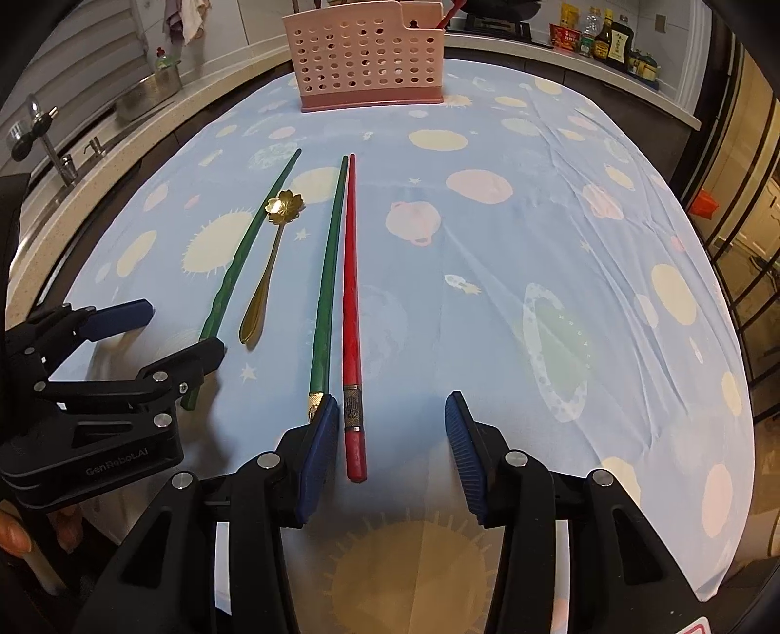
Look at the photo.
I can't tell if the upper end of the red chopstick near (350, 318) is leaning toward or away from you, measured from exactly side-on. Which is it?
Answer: away from me
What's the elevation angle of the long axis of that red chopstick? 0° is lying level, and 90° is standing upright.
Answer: 1°
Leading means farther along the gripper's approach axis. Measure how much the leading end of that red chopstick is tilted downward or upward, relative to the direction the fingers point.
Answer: 45° upward
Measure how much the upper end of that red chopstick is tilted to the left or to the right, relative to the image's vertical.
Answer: 1° to the left
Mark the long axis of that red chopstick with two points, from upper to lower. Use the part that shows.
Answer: (352, 153) and (357, 482)
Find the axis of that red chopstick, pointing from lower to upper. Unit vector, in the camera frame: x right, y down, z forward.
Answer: [-0.08, -0.84, 0.53]
